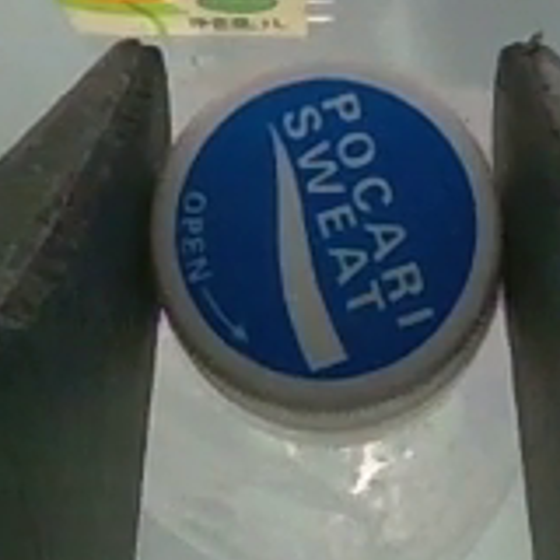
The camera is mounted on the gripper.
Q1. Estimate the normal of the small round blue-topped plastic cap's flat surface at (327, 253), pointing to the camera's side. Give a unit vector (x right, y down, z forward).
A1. (-0.01, -0.32, -0.95)

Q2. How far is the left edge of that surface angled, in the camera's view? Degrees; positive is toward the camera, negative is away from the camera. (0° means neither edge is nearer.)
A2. 1

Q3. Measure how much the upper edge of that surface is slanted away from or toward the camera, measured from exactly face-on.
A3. 20 degrees away from the camera.

